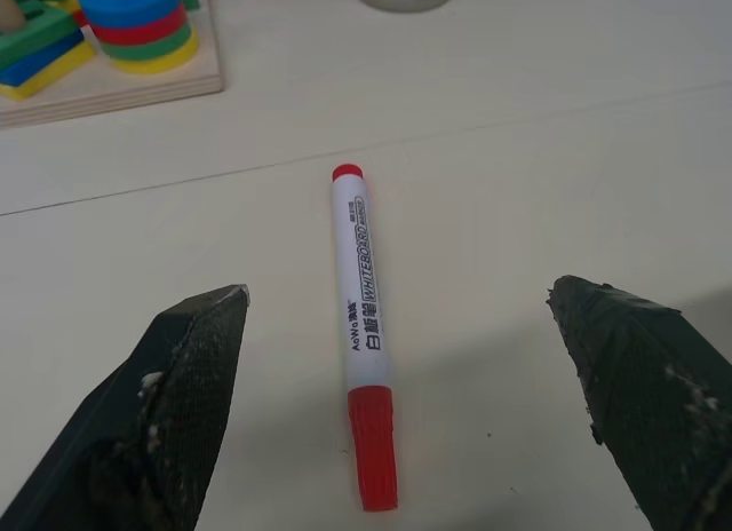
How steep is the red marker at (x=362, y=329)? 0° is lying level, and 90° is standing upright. 1 degree
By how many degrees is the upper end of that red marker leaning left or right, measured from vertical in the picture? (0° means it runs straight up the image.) 5 degrees left
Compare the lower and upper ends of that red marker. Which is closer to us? the lower end
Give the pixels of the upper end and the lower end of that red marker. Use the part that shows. (x=347, y=164) and (x=379, y=511)
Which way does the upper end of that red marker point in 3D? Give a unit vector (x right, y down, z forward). [-0.09, -0.81, 0.58]
